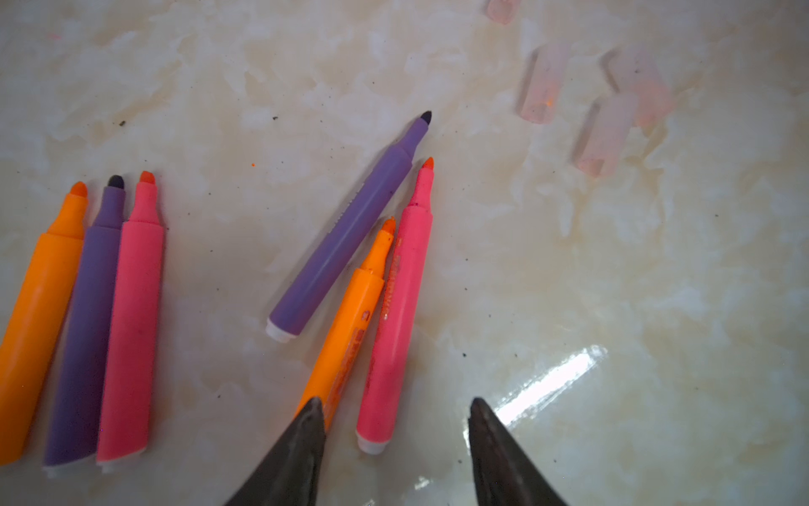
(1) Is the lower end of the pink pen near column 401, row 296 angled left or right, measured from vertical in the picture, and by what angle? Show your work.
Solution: Ends: lower column 370, row 453; upper column 429, row 157
Result: 11 degrees left
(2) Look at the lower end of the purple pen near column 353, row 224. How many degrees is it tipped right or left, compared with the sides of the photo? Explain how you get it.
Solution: Ends: lower column 275, row 340; upper column 429, row 111
Result: 34 degrees left
